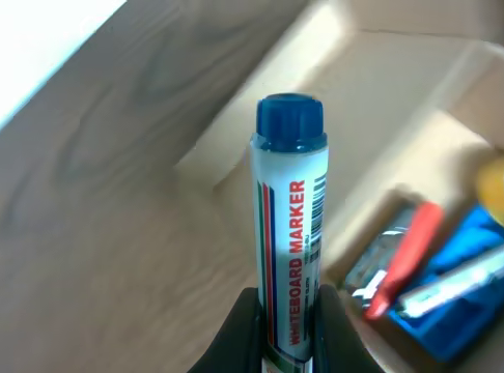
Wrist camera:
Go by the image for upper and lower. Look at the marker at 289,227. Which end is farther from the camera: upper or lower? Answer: Lower.
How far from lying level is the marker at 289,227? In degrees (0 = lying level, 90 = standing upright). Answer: 33°.
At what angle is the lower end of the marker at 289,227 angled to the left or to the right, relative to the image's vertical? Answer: 1° left.
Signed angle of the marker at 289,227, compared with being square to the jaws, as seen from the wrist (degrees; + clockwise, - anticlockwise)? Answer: 0
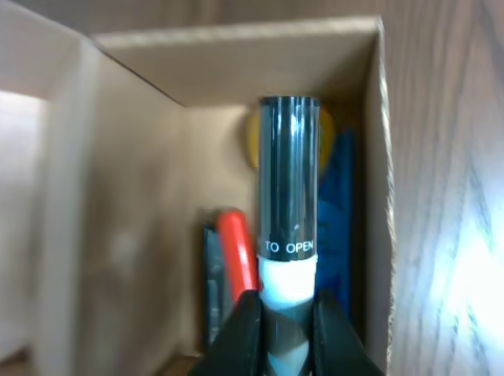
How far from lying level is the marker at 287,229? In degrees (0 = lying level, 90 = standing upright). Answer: 7°.
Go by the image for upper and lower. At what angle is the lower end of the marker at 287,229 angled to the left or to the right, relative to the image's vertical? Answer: 1° left.
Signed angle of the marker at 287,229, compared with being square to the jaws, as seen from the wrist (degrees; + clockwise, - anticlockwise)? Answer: 0
